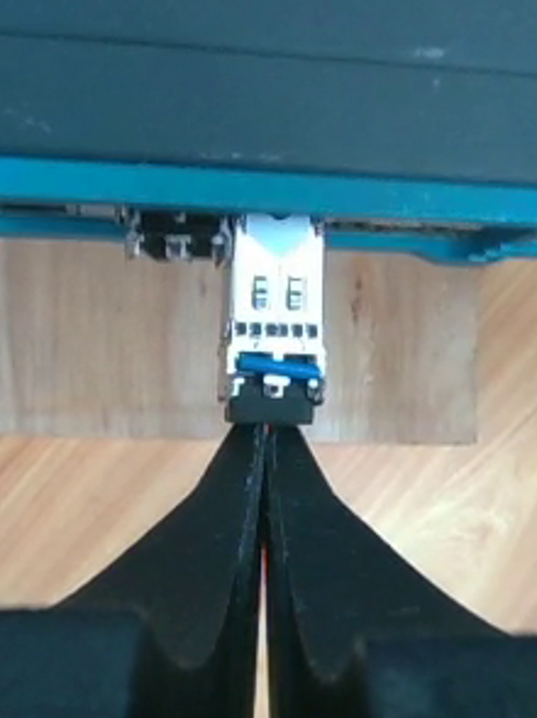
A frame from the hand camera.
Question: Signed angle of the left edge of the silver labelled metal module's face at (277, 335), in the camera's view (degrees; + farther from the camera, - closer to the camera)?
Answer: -10

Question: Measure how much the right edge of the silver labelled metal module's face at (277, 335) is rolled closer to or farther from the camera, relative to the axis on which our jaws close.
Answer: Farther from the camera by 10 deg.

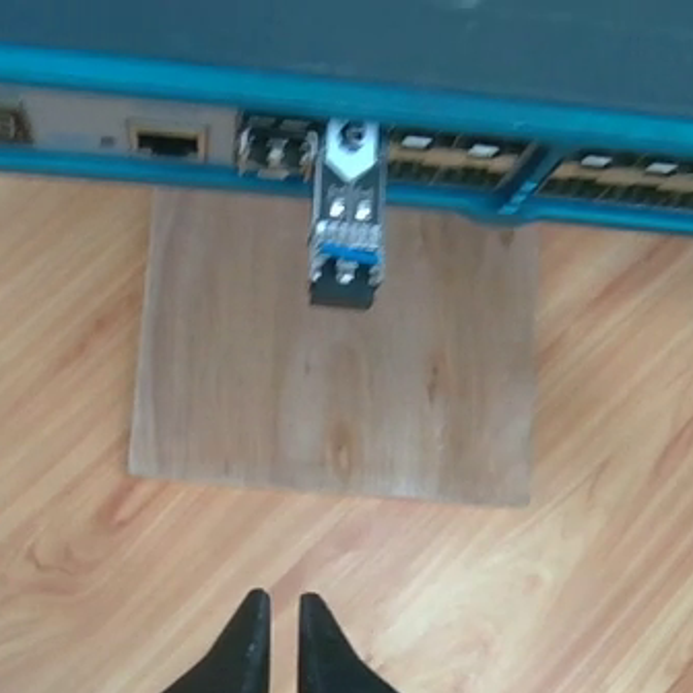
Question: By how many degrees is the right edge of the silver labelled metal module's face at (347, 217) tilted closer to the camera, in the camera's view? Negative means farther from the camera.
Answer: 0

